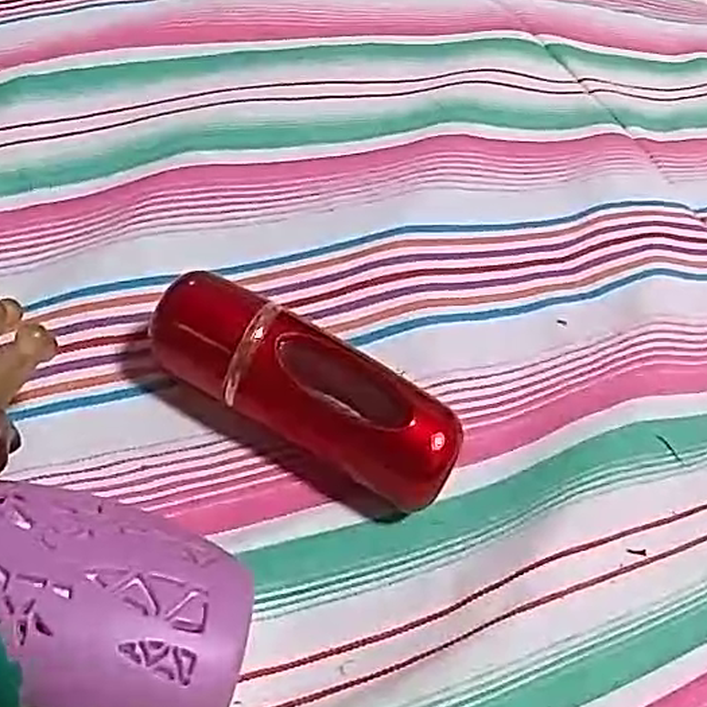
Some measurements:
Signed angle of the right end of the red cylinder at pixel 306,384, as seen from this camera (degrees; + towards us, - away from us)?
6
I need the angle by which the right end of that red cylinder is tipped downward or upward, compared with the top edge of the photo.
31° down
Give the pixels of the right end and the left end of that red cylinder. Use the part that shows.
447,475 and 158,302
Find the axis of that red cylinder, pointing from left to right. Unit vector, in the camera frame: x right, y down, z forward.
[0.88, 0.48, -0.07]
